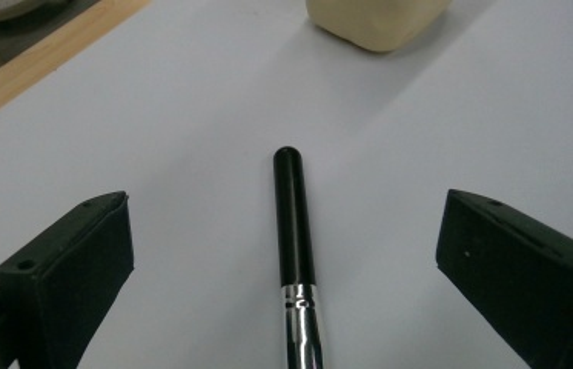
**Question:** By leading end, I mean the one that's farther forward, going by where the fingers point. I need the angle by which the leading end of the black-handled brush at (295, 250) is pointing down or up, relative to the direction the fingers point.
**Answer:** Up by 43 deg.

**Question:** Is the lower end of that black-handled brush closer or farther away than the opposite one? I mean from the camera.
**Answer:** Closer.

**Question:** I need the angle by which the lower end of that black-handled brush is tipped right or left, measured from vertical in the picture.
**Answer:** Right by 5 deg.

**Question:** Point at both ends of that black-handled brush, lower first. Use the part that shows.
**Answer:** (306, 368) and (285, 146)

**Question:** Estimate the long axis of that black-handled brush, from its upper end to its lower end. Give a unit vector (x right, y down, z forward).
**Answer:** [0.08, 0.87, -0.49]

